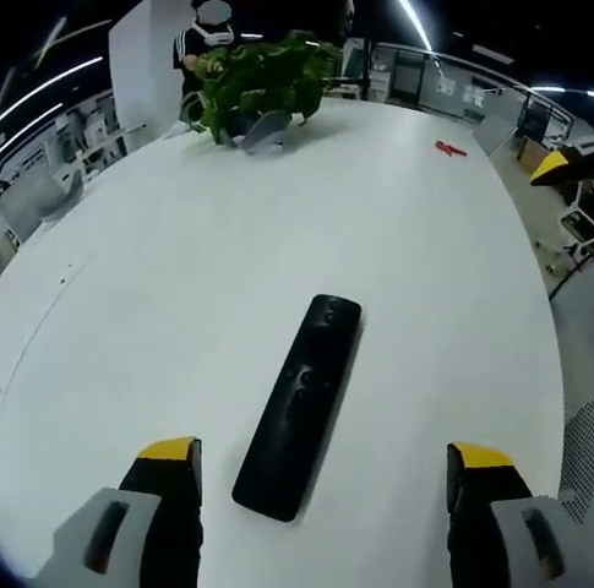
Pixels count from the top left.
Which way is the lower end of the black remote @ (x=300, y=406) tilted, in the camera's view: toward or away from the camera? Toward
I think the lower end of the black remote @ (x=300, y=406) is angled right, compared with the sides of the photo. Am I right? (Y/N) N
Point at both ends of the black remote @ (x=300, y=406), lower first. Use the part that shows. (x=259, y=513) and (x=340, y=297)
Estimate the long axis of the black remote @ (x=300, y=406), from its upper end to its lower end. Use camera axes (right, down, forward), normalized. [-0.37, 0.73, -0.58]
